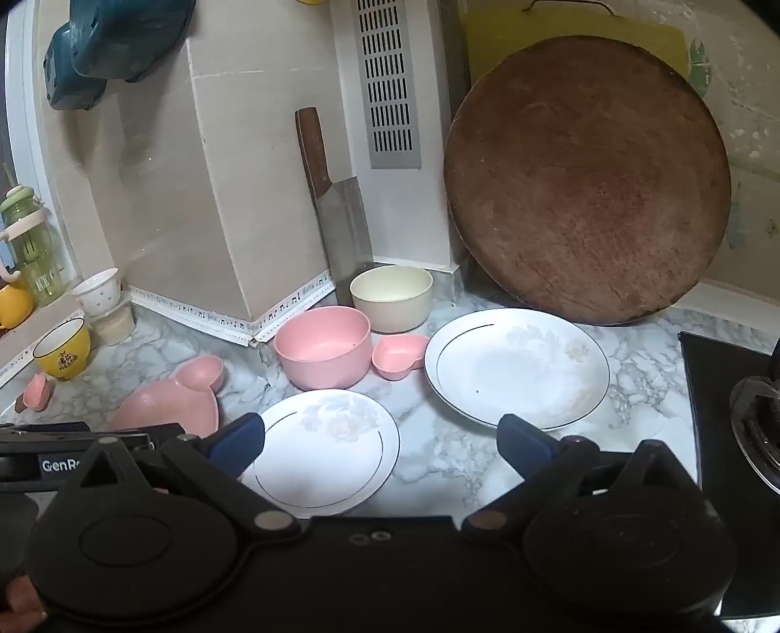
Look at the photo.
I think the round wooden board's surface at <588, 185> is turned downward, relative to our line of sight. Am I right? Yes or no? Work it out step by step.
Normal (right, down, forward): x=-0.39, y=0.57, z=-0.73
Result: yes
